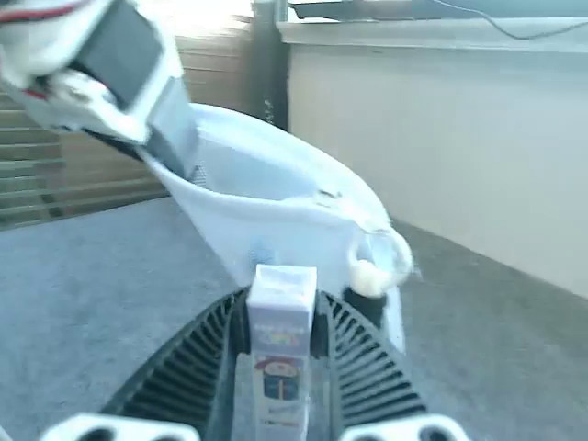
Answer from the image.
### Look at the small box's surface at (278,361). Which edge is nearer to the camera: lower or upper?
the upper edge

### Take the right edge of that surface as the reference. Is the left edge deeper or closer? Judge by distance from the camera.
deeper

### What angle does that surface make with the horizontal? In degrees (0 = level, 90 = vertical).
87°

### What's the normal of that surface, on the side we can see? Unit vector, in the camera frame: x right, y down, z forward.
(-0.10, 0.42, -0.90)

